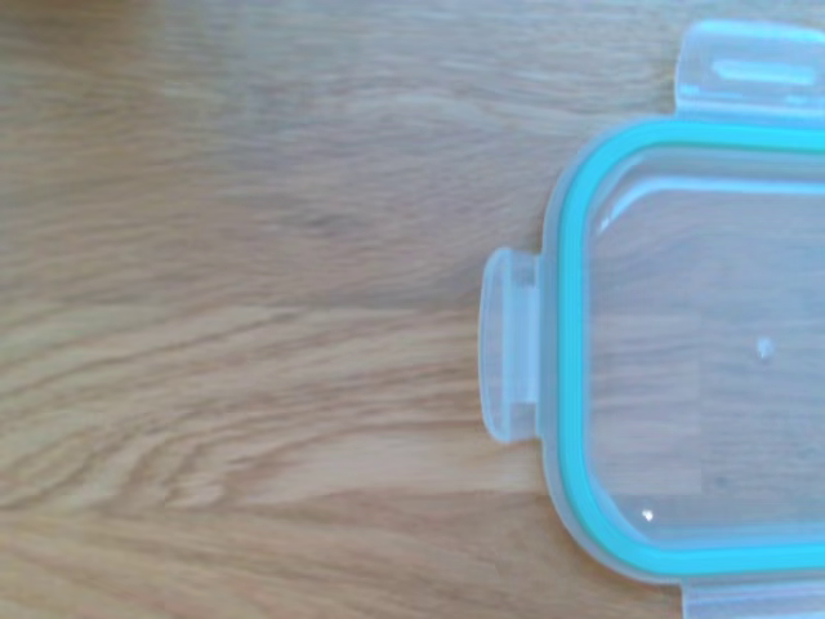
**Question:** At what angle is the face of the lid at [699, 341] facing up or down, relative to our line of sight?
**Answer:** up by 1 degree

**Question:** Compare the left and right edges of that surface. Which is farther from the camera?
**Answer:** the right edge

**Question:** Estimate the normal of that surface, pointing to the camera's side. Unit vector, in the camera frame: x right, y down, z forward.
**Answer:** (0.19, -0.05, -0.98)

